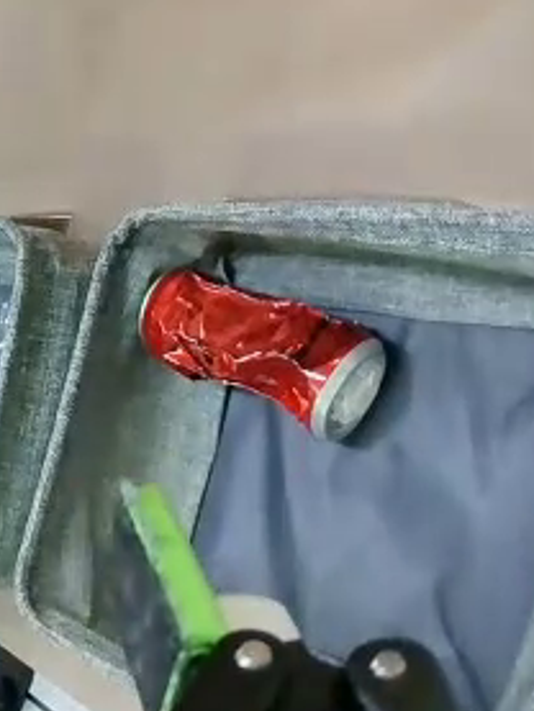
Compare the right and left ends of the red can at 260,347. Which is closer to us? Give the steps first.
Ends: right 378,391; left 142,305
Axis, left to right (right, down, forward): (0.79, 0.28, -0.54)
Result: the right end
